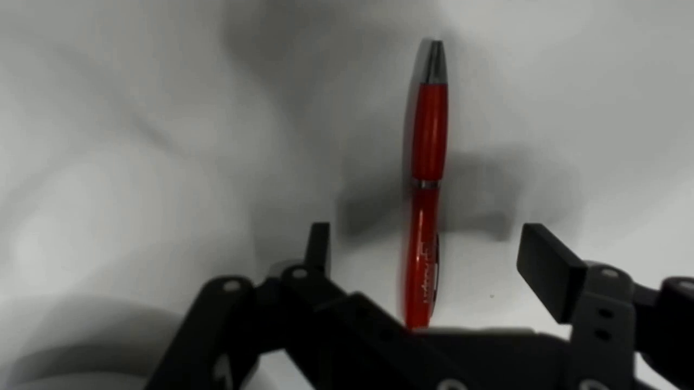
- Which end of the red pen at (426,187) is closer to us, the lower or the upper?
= Upper
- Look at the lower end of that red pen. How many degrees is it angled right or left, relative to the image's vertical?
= 4° left
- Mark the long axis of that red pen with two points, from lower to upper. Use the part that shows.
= (416,329) and (437,40)
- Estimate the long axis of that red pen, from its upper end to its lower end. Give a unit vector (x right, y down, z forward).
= [0.00, 0.94, 0.33]
